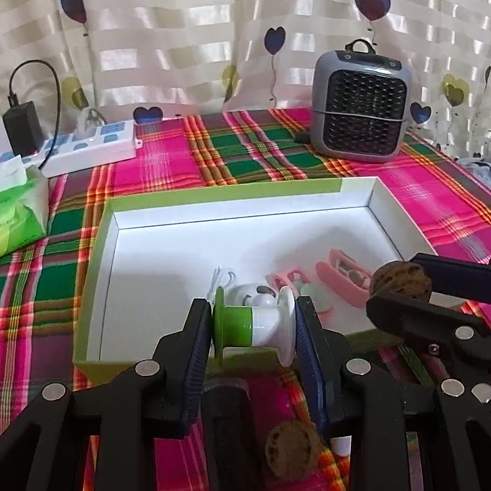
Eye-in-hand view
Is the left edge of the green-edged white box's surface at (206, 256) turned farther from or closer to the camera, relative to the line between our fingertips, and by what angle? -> 1° closer to the camera
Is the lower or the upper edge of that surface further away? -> The upper edge
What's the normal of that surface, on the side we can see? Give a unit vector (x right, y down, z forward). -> (0.01, -0.70, -0.71)
